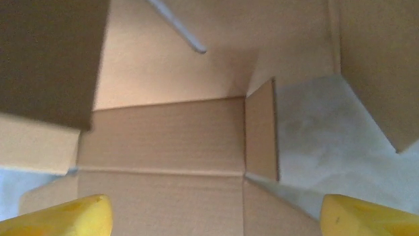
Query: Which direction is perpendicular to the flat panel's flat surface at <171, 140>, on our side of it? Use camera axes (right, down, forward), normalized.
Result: [-0.44, -0.09, -0.89]
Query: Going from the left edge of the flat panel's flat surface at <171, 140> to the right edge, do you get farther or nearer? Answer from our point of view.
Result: nearer
